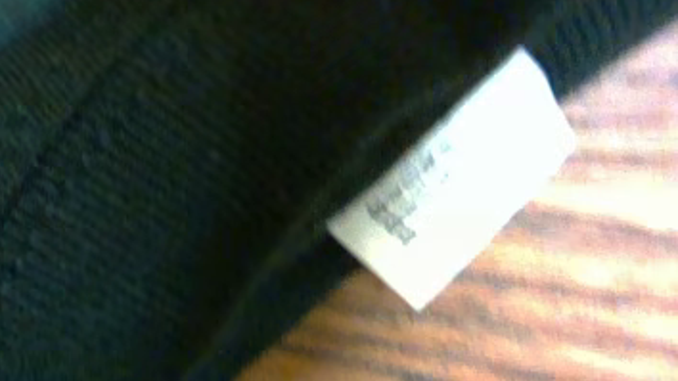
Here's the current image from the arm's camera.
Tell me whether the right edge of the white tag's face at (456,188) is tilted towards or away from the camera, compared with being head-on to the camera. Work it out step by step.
Normal (right, down, forward): [0.25, 0.27, -0.93]
Result: Away from the camera
